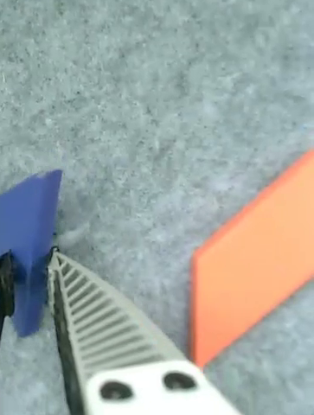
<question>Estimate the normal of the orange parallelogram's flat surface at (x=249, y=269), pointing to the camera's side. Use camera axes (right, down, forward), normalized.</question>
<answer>[0.08, 0.10, -0.99]</answer>
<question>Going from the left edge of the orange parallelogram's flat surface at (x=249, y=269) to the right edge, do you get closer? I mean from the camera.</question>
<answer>Nope</answer>
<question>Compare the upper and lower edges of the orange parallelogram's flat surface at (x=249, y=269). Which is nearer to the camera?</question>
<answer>Upper</answer>
